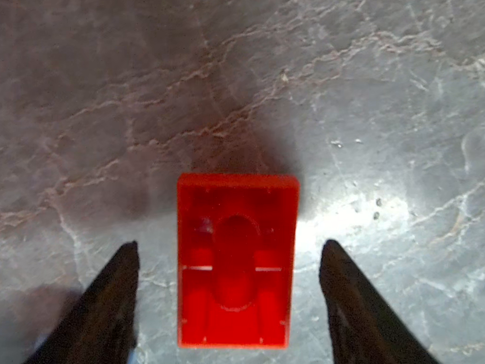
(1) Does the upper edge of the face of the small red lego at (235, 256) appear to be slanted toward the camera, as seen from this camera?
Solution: yes
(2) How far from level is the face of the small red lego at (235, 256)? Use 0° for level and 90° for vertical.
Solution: 0 degrees
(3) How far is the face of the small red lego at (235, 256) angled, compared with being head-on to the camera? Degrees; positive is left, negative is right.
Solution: -1
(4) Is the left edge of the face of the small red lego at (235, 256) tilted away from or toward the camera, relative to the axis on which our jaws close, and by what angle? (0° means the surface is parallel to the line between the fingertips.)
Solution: away from the camera by 1 degree
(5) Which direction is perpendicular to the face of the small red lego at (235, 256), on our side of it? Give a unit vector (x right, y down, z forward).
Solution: (0.04, 0.46, -0.89)
